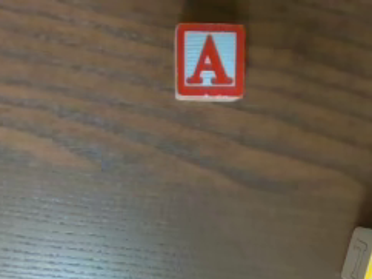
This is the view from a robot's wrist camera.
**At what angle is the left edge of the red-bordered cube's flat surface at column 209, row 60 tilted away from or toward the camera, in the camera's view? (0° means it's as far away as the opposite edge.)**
4 deg toward

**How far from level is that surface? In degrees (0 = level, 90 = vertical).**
2 deg

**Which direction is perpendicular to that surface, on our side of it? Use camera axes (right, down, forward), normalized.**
x=0.02, y=0.03, z=-1.00

